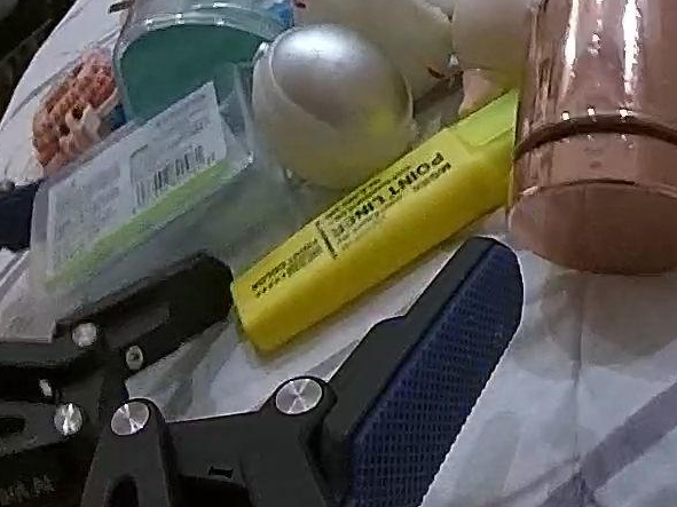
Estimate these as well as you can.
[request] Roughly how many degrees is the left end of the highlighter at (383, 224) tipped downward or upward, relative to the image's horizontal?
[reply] 36 deg down
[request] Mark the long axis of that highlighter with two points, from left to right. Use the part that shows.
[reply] (241, 329) and (532, 121)
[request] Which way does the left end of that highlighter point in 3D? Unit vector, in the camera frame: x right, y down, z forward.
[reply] (-0.82, 0.57, 0.08)
